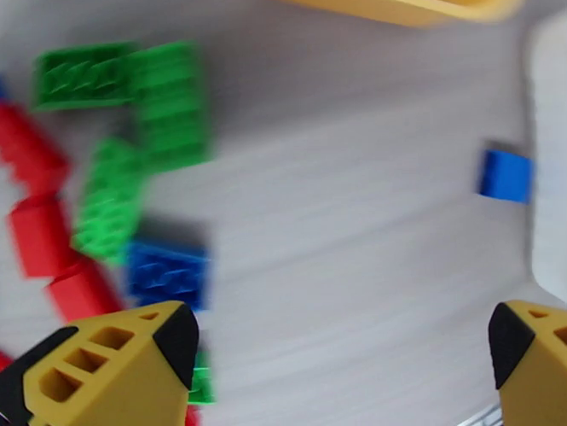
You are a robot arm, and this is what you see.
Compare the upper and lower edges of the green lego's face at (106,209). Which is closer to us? Upper.
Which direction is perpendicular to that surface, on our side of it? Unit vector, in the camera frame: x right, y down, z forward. (0.28, 0.20, -0.94)
